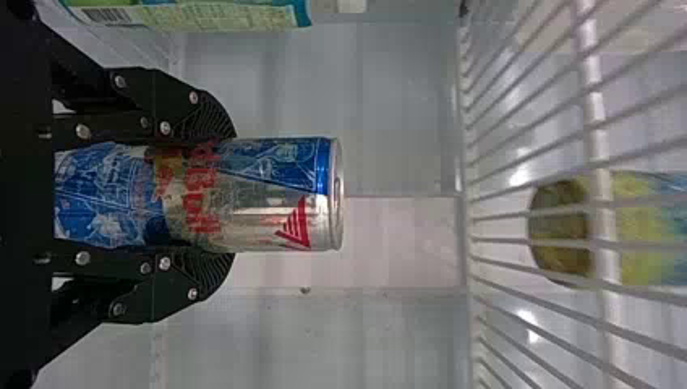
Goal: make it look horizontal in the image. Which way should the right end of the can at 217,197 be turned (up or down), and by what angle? 0 deg
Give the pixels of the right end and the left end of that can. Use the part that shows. 343,197 and 54,197
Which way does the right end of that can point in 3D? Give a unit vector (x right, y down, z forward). x=1.00, y=0.00, z=-0.01
